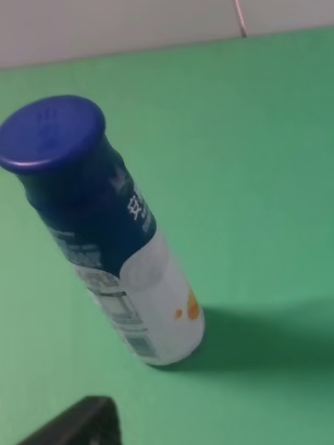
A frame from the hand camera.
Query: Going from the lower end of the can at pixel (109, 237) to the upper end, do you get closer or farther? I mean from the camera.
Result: closer
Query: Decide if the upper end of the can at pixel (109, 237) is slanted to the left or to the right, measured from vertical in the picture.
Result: left
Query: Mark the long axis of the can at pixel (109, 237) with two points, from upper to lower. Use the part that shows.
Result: (26, 105) and (185, 357)
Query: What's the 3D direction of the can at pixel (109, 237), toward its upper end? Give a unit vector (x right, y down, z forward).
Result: [-0.30, -0.63, -0.72]
